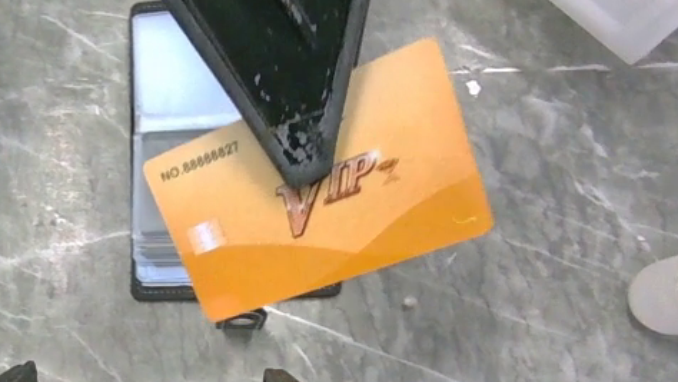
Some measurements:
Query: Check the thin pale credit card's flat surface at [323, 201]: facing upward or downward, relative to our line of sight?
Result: Down.
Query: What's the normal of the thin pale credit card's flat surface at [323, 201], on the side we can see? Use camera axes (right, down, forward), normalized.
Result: (0.03, 0.14, -0.99)
